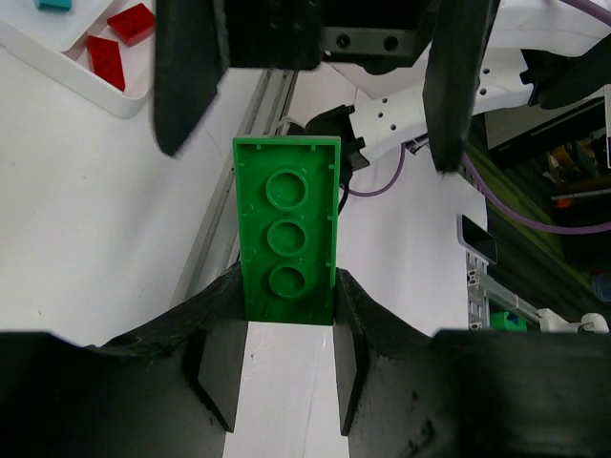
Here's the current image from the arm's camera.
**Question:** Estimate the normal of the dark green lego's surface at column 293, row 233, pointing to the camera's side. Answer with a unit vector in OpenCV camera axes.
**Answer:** x=-0.03, y=0.36, z=-0.93

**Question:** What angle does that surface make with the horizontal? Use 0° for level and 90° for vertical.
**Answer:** 56°

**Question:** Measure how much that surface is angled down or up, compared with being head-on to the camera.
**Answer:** down by 21°

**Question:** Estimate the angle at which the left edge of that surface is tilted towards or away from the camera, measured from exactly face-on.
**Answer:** away by 4°

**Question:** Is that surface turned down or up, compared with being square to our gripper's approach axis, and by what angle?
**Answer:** up by 29°

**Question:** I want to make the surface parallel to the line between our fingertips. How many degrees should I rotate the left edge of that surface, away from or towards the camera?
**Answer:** turn it towards the camera by 1°

